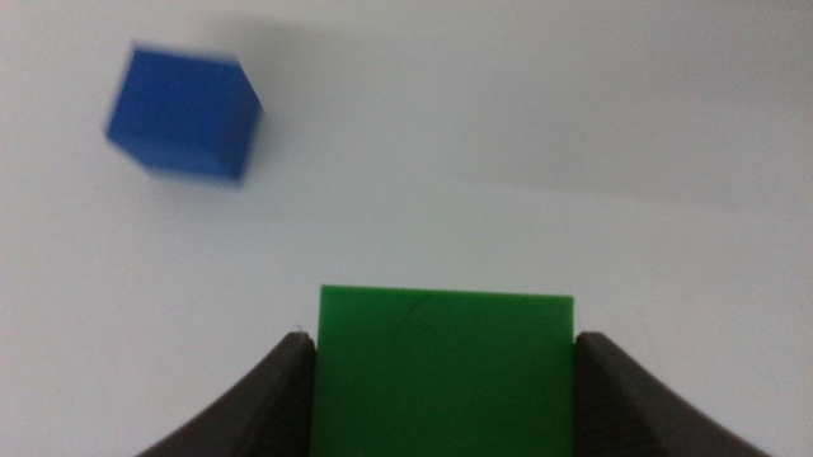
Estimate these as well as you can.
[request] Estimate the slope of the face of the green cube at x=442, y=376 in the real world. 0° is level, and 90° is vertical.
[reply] 3 degrees.
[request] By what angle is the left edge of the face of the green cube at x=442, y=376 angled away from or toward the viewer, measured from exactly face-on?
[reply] 6 degrees toward.
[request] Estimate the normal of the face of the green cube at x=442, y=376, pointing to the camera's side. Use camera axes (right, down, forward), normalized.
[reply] x=0.05, y=-0.24, z=-0.97
